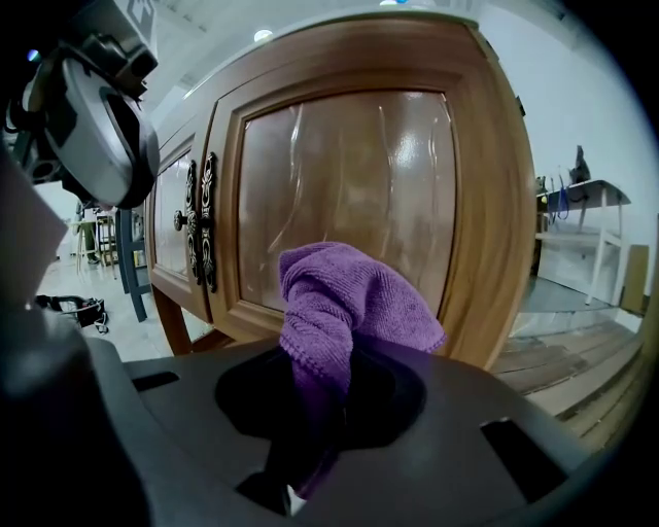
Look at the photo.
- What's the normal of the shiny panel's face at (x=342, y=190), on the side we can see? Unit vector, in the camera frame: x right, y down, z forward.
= [-0.30, 0.19, -0.93]
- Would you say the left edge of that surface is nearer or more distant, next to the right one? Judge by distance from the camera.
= More distant
